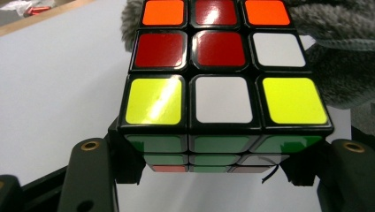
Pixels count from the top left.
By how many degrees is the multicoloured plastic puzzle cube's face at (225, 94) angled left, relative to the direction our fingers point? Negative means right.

2

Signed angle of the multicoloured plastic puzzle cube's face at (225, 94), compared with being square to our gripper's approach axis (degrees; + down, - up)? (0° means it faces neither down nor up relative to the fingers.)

-44

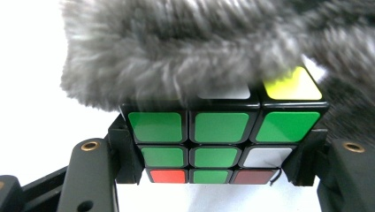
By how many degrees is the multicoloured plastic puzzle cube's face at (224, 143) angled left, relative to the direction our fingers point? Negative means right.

2

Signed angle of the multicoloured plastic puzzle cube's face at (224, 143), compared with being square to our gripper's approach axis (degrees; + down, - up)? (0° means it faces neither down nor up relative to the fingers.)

25

